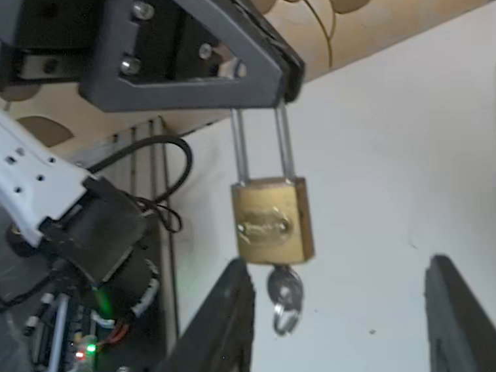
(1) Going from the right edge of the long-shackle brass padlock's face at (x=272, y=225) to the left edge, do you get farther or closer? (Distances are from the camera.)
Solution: farther
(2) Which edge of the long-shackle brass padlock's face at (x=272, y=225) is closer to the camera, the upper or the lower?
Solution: the upper edge
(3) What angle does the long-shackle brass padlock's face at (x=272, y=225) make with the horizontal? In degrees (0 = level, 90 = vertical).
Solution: 58 deg
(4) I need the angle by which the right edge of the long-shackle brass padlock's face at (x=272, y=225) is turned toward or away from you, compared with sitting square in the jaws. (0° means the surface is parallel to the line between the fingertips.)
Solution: toward me by 20 deg
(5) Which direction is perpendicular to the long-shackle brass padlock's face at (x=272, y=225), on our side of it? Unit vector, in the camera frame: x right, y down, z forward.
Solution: (-0.50, 0.28, -0.82)
